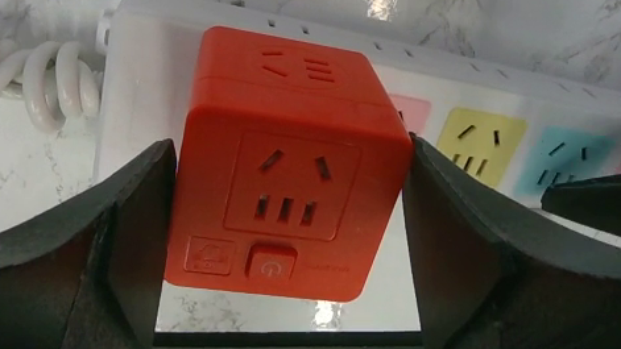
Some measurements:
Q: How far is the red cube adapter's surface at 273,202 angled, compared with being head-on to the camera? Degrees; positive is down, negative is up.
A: 36
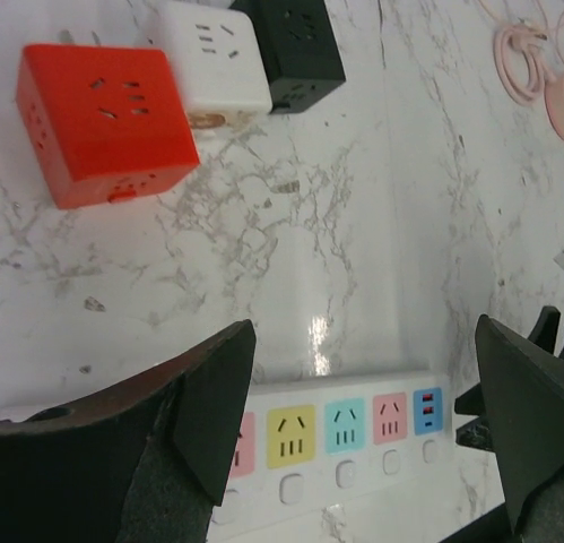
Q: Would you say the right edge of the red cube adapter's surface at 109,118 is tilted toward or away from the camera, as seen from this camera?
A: away from the camera
